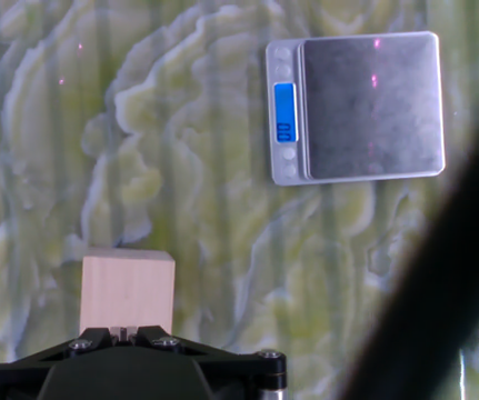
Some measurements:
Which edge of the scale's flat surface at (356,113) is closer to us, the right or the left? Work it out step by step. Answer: Normal (right, down, forward): [0.21, 0.01, -0.98]
Result: The left edge.
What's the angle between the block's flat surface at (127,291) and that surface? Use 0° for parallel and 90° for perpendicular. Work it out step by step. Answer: Normal (right, down, forward): [0.22, -0.01, -0.98]
Other normal: [0.21, 0.01, -0.98]
Result: 1°.
